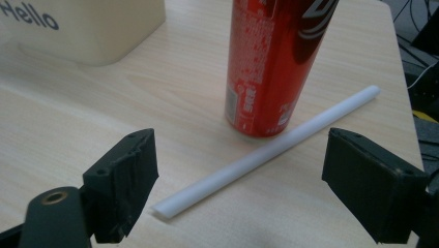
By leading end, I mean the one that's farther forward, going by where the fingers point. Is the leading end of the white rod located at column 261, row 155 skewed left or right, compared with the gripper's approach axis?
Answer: Right
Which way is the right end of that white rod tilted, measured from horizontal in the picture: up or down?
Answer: Up
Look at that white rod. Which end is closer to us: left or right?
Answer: Left
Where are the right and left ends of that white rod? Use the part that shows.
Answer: column 378, row 88 and column 155, row 215
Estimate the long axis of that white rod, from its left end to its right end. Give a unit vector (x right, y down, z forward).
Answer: [0.85, -0.40, 0.34]
